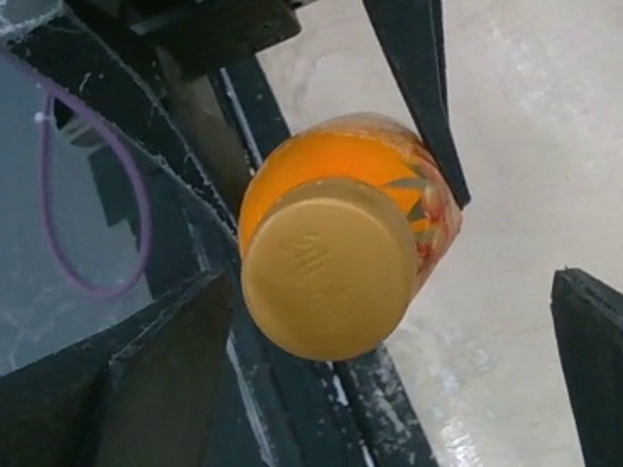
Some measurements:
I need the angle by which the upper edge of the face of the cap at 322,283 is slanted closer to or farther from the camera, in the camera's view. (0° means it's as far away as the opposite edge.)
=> closer to the camera by 19 degrees
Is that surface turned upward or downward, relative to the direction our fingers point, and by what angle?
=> upward by 37 degrees
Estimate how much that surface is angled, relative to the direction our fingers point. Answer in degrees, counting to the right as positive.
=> -5
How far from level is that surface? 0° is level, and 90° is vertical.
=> 28 degrees
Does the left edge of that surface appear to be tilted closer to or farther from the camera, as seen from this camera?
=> farther from the camera
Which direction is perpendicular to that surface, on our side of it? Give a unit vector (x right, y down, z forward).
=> (-0.17, 0.26, -0.95)
